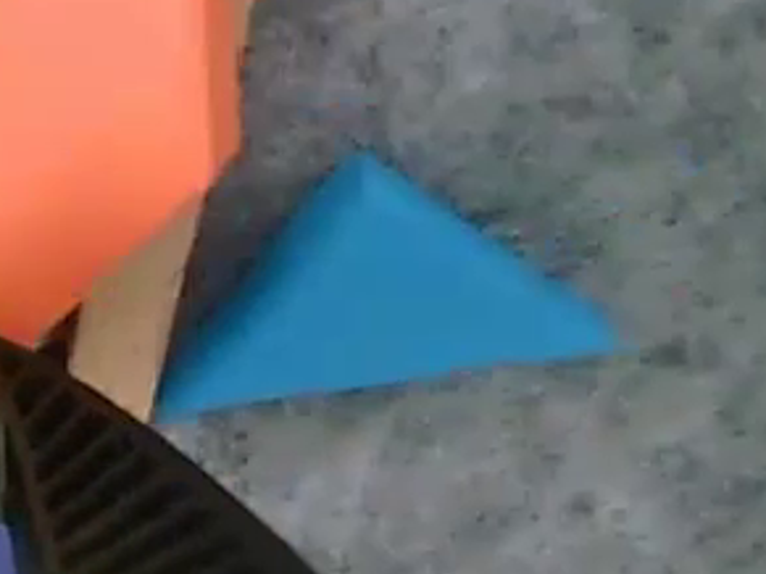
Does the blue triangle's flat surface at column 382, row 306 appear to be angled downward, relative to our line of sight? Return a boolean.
True
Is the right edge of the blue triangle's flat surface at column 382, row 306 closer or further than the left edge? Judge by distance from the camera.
Further.
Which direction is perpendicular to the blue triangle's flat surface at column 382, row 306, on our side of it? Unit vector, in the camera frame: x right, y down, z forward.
x=0.19, y=0.52, z=-0.83
